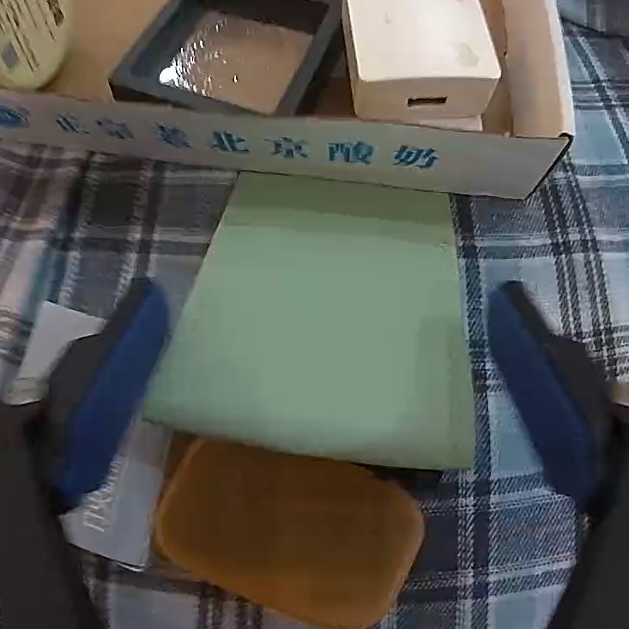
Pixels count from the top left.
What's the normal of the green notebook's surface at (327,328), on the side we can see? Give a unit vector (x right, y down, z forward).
x=0.04, y=-0.65, z=-0.76

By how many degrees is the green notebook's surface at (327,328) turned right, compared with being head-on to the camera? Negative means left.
4

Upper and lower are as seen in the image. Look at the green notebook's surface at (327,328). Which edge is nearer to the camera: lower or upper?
lower

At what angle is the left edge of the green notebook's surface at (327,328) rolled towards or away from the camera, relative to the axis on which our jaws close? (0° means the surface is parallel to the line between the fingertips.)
3 deg towards

